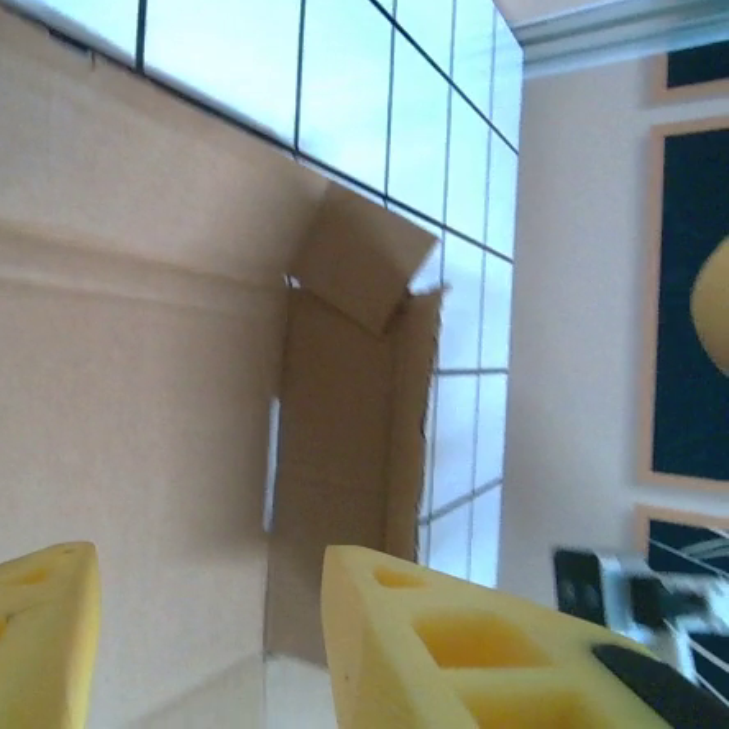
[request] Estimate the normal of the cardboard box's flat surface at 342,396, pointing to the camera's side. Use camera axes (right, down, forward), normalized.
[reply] (-0.44, -0.05, -0.90)
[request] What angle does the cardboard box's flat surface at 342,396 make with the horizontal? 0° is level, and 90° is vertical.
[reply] 88 deg
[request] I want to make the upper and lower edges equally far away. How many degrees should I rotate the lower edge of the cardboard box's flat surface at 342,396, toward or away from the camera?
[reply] Turn it 1 deg away from the camera
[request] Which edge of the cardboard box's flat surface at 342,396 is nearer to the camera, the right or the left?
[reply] The right edge
